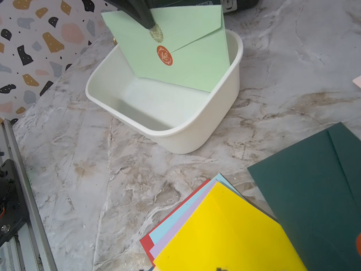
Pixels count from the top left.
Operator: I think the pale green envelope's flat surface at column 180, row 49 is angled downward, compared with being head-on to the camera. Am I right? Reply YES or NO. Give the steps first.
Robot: Normal (right, down, forward): [-0.59, 0.67, -0.44]
Result: YES
